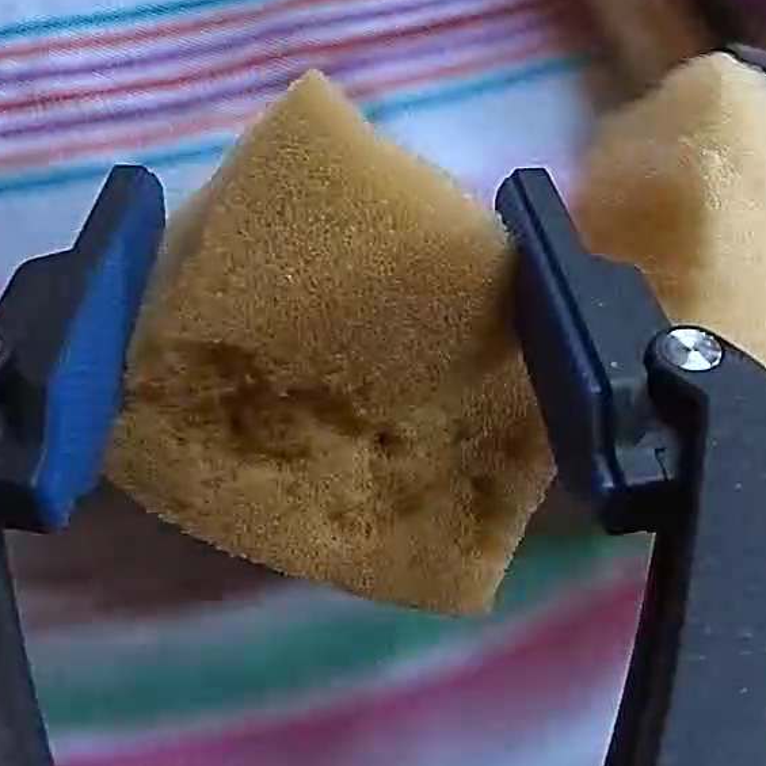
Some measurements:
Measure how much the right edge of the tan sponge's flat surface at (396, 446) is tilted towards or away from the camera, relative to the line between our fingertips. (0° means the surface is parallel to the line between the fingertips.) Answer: away by 4 degrees
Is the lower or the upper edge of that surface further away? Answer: lower
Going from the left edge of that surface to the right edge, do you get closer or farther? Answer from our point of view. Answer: farther
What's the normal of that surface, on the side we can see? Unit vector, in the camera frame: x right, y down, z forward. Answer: (0.16, 0.19, -0.97)
